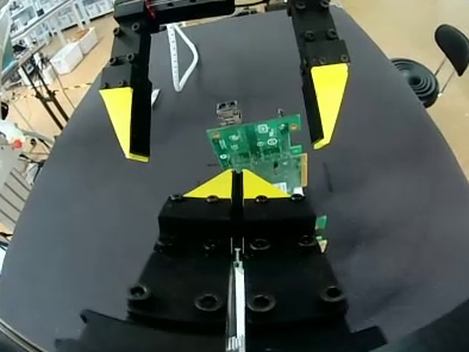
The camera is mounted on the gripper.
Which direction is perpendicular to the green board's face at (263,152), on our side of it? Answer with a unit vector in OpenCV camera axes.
x=0.06, y=0.80, z=-0.60
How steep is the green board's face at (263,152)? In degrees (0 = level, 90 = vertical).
86 degrees
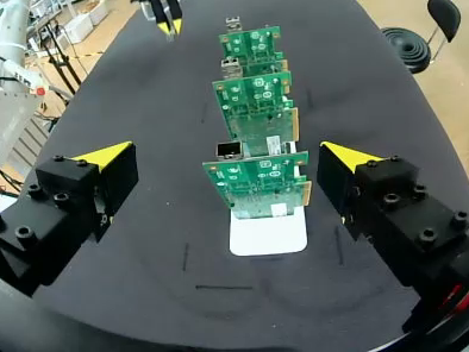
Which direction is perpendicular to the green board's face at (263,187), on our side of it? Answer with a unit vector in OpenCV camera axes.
x=-0.02, y=0.89, z=-0.46
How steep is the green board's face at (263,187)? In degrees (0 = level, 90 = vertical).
90 degrees
